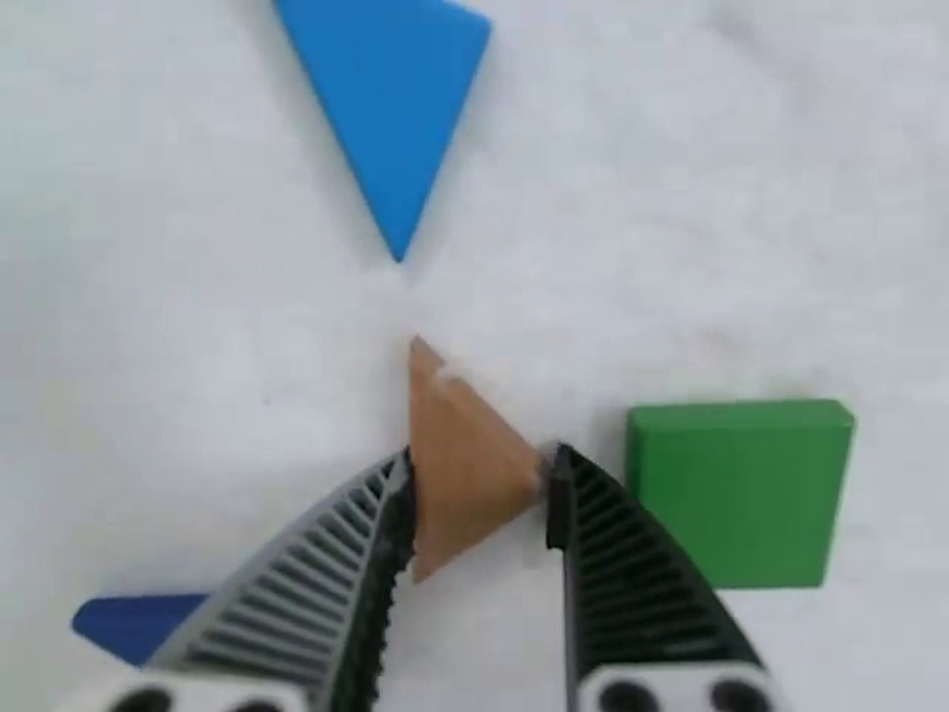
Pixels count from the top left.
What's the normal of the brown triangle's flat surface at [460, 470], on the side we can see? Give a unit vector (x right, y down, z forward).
(-0.05, 0.20, -0.98)
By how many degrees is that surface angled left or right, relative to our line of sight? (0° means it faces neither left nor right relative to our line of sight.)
Left by 4°
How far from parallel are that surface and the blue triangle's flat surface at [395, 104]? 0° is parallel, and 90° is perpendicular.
11°
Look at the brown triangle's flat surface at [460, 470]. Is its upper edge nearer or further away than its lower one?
Nearer
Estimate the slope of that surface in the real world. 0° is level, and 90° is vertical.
13°
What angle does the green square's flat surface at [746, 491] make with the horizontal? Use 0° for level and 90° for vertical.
2°
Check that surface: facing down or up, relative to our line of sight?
Down
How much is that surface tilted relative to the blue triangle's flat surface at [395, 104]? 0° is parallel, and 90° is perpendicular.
2°
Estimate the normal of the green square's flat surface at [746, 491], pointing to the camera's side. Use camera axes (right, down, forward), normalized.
(-0.03, 0.41, -0.91)
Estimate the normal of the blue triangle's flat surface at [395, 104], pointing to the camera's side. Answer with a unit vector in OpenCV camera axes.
(-0.01, 0.37, -0.93)
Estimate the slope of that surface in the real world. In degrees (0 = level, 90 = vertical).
2°
